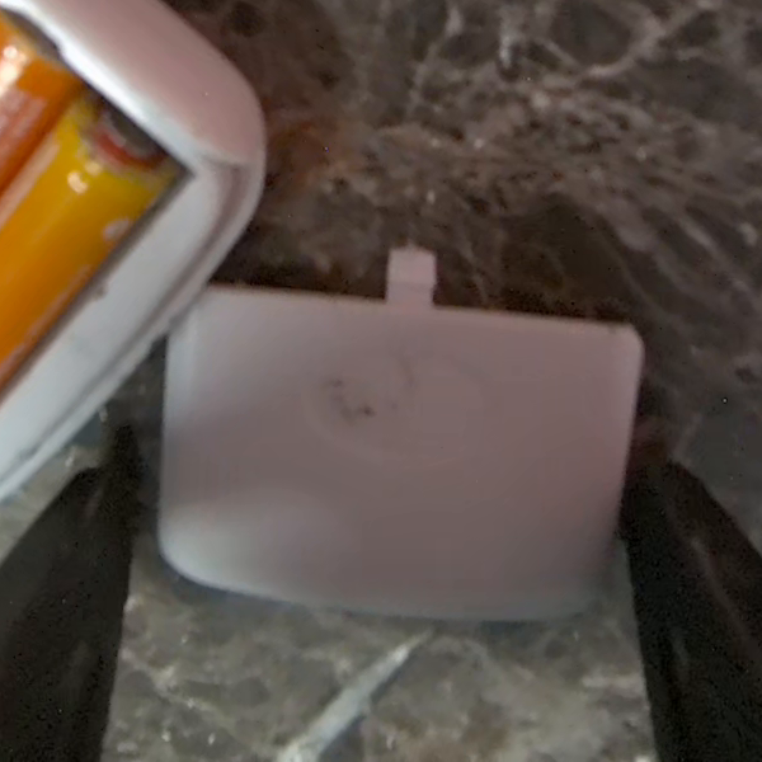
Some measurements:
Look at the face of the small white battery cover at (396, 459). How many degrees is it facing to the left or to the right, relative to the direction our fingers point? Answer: 1° left
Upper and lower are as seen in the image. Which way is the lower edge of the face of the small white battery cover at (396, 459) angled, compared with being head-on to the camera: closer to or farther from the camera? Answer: farther
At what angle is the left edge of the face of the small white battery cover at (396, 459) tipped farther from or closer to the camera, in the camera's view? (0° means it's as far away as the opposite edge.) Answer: 2° closer
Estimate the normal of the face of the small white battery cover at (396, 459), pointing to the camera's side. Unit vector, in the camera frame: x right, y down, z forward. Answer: [0.01, 0.53, -0.85]
